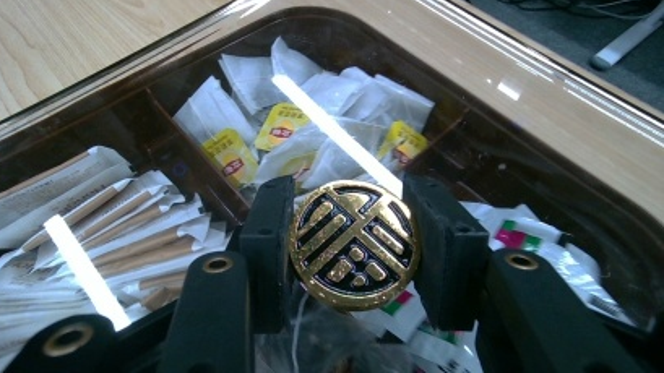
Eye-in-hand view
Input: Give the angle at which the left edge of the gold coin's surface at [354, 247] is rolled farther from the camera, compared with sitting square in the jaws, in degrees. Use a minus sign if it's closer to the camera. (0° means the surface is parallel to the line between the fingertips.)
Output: 6
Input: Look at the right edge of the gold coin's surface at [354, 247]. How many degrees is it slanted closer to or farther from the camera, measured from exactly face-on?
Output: 0°
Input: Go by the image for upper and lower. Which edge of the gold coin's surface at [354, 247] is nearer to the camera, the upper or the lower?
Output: The lower edge
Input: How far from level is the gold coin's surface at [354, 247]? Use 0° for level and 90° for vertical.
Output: 8°
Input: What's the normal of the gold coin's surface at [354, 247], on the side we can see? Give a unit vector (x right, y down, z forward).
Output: [-0.07, -0.49, -0.87]
